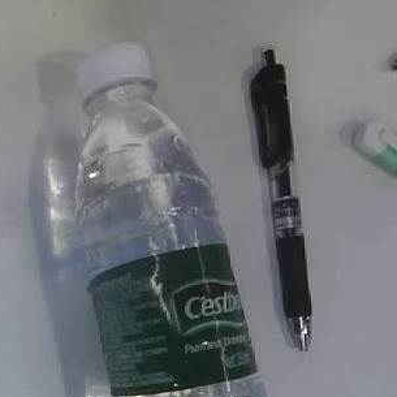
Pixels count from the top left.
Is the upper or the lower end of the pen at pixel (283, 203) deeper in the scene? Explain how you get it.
Ends: lower (303, 350); upper (264, 50)
Axis, upper to lower (right, down, forward): [0.13, 0.97, -0.20]
Result: Upper.
